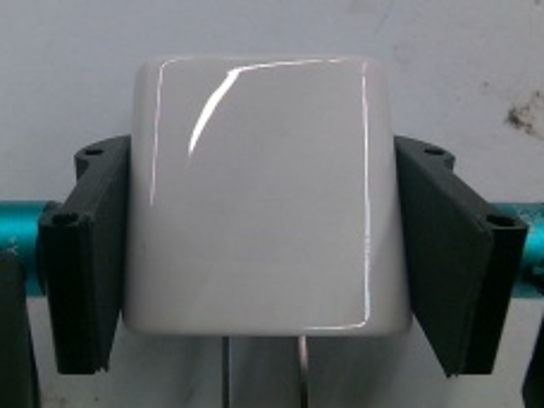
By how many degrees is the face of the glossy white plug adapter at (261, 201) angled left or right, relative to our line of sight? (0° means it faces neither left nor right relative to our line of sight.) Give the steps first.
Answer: Normal (right, down, forward): x=0.06, y=-0.21, z=-0.98
Result: 3 degrees right
